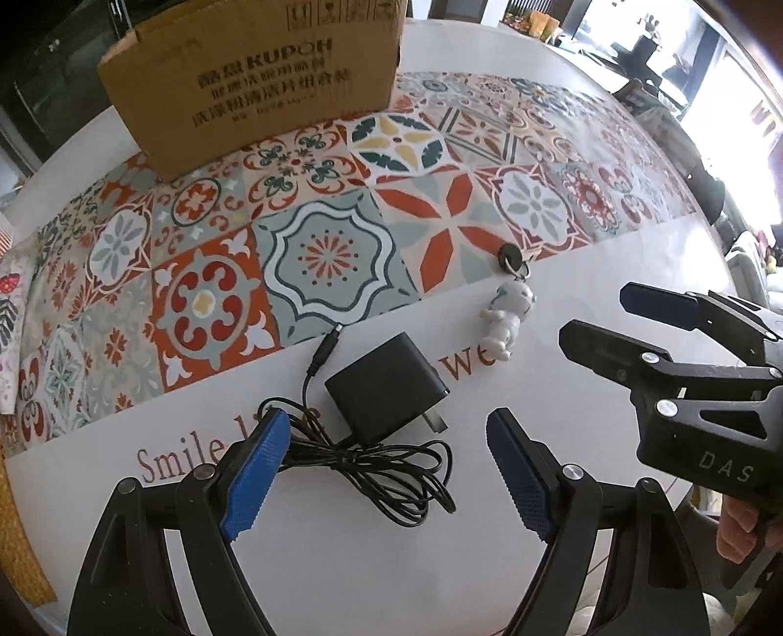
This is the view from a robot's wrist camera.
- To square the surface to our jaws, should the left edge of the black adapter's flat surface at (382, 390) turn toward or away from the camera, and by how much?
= Turn it 2° away from the camera
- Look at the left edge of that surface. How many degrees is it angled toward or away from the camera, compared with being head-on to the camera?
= 2° toward
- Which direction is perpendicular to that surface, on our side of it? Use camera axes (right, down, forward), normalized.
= [0.06, -0.36, -0.93]
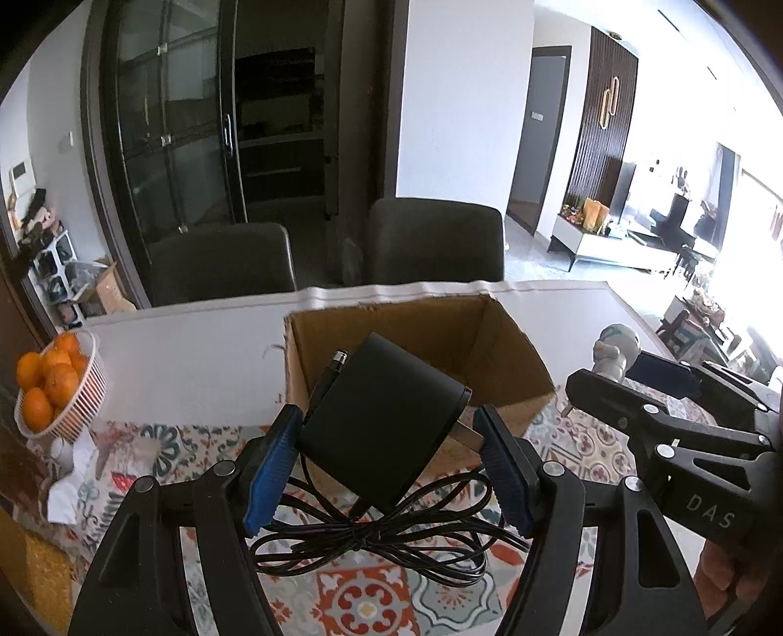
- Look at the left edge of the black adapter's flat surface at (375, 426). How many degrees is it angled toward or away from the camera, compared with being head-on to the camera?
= 7° away
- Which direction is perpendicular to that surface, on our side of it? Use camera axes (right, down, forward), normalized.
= [-0.08, -0.29, -0.95]
